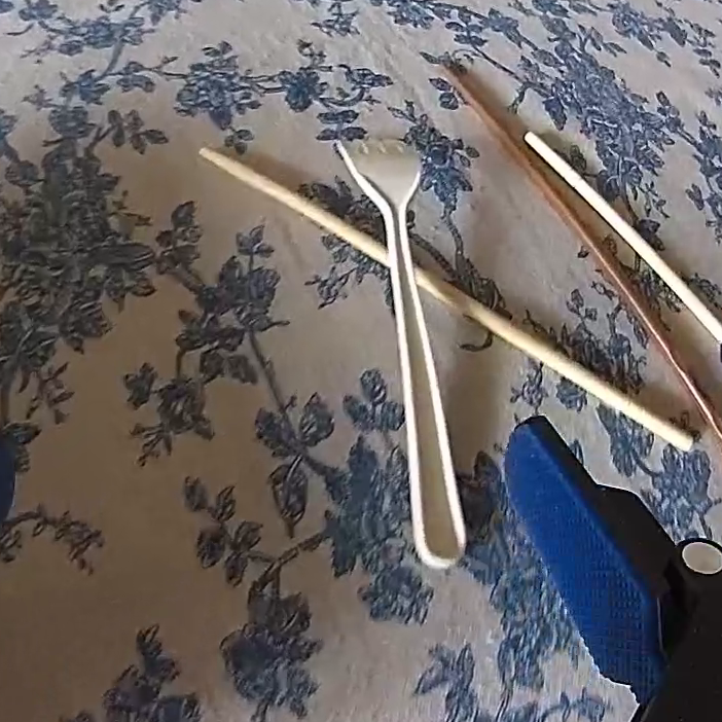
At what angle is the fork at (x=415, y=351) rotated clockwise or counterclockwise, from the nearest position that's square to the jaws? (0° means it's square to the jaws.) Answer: CCW by 6 deg
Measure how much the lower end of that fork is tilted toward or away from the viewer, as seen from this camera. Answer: Toward by 12 deg
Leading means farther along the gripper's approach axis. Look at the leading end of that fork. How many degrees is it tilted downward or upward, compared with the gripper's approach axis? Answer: Up by 53 deg
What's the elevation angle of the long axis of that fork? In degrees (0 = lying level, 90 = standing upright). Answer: 10 deg
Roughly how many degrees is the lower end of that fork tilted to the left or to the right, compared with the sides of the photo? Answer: Right by 8 deg
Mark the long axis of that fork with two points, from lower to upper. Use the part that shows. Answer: (x=440, y=568) and (x=379, y=134)
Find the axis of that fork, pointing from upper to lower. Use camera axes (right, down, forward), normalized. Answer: x=0.12, y=0.97, z=-0.19
